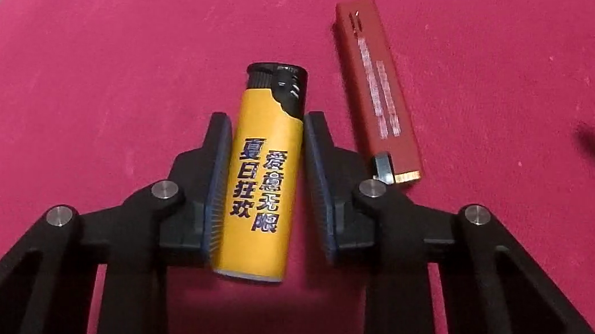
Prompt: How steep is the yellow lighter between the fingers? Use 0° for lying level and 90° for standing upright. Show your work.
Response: Ends: lower x=247, y=280; upper x=279, y=62
Axis, upper to lower (right, down, forward): [-0.10, 0.96, -0.27]
Up: [-0.08, -0.27, -0.96]
Result: 0 degrees

